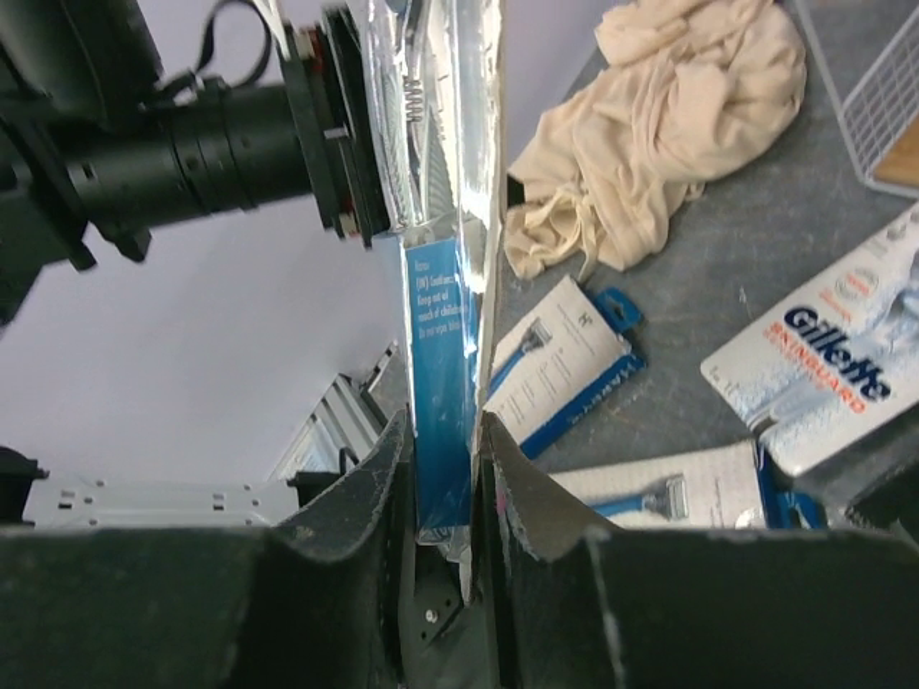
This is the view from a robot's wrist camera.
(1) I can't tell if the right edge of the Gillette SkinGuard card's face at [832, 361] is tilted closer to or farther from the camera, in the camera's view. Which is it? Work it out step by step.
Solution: Normal (right, down, forward): x=-0.65, y=-0.40, z=-0.65
Result: closer
